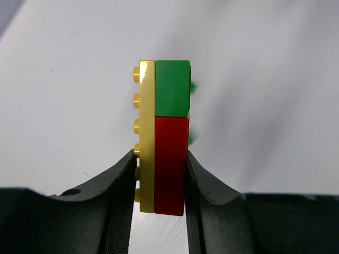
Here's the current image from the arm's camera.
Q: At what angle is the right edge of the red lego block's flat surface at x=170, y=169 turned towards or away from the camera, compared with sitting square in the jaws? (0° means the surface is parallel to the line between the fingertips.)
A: Towards by 2 degrees
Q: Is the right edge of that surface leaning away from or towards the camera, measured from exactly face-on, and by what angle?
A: Towards by 2 degrees
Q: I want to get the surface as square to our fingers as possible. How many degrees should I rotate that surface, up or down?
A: Turn it down by 40 degrees
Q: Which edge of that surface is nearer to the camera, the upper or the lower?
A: Upper
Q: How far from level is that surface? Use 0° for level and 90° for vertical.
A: 18 degrees
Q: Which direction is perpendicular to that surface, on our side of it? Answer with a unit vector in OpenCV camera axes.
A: x=-0.04, y=0.18, z=-0.98
